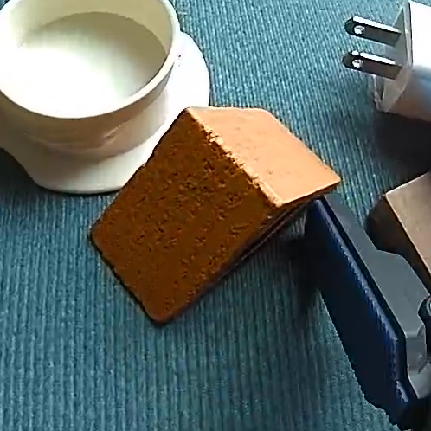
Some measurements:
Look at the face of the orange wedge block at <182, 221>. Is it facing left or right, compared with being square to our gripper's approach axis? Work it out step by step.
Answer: Normal (right, down, forward): x=-0.48, y=0.17, z=-0.86
Fingers: x=-0.13, y=-0.53, z=0.84
Result: Left
